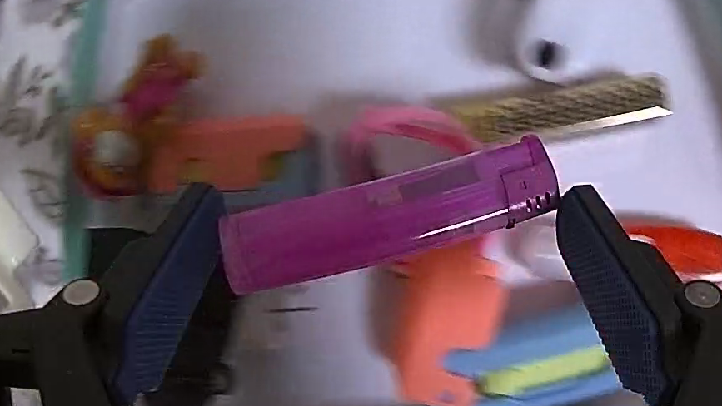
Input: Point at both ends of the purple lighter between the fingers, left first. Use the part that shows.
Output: (x=221, y=258) and (x=553, y=166)
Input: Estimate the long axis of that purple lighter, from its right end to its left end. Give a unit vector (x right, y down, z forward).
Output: [-0.97, 0.26, 0.00]
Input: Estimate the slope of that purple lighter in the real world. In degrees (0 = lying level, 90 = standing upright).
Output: 12°
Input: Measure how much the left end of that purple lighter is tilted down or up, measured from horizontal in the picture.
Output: 15° down
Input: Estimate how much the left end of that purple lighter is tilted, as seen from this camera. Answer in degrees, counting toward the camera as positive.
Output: 3
